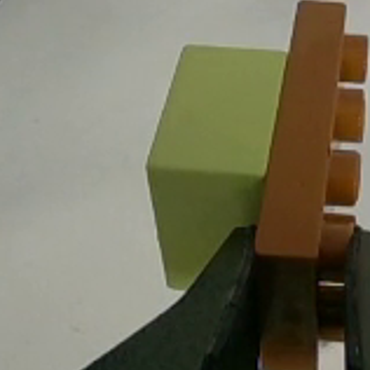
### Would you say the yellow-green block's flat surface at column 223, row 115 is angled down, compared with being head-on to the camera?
No

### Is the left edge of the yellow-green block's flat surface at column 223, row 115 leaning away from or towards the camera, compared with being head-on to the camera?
Away from the camera

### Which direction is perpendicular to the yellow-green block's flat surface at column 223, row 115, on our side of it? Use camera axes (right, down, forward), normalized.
x=-0.13, y=-0.67, z=-0.73

